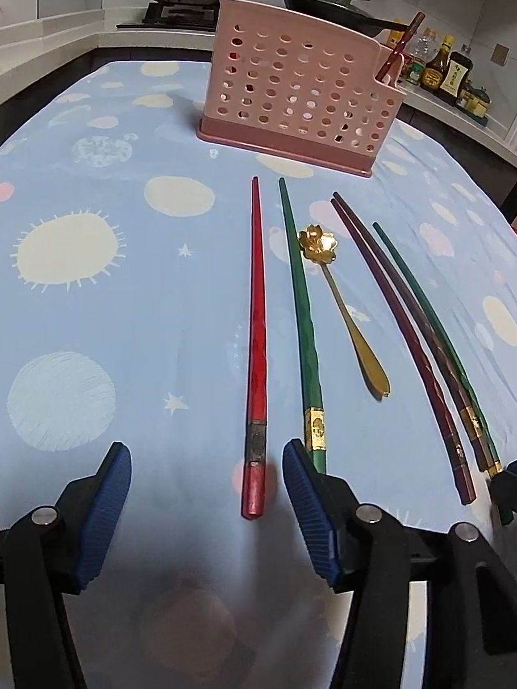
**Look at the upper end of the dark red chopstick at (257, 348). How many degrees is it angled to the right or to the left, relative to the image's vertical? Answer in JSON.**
{"direction": "right", "degrees": 1}

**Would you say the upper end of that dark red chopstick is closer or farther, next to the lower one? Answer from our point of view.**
farther

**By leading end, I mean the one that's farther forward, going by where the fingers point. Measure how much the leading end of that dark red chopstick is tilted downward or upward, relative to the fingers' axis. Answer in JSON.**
{"direction": "up", "degrees": 42}

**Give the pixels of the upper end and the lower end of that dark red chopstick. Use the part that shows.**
(254, 176) and (251, 519)

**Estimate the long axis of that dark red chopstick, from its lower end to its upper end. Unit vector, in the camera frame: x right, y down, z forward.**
(0.01, -0.82, 0.57)

